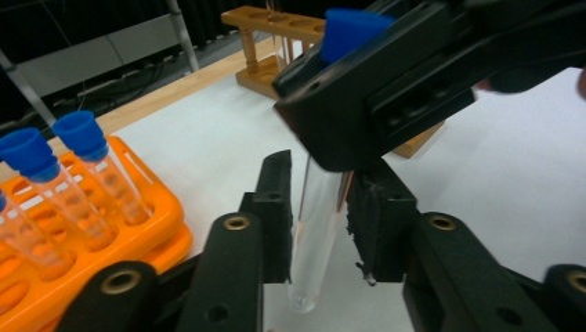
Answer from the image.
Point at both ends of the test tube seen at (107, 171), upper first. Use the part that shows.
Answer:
(66, 115) and (144, 221)
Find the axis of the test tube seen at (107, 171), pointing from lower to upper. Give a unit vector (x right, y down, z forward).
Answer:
(-0.04, -0.68, -0.73)
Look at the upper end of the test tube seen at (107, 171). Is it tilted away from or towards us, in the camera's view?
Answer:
Towards
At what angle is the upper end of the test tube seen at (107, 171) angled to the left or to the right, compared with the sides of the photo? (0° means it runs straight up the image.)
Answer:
36 deg left
